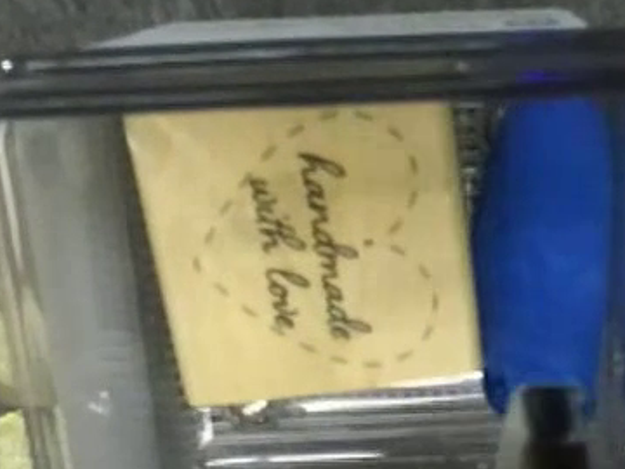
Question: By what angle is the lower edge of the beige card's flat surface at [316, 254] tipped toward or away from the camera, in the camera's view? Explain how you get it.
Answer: Normal (right, down, forward): [-0.10, 0.39, -0.91]
Result: 24 degrees away from the camera.

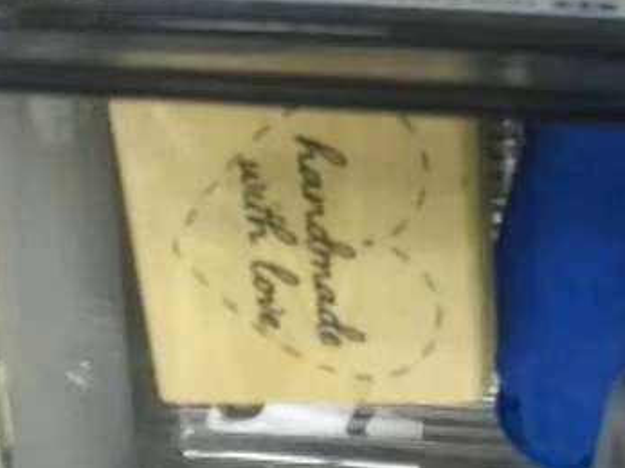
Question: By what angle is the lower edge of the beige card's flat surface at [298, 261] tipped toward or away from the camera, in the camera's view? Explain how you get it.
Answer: Normal (right, down, forward): [-0.17, 0.52, -0.84]
Result: 33 degrees away from the camera.

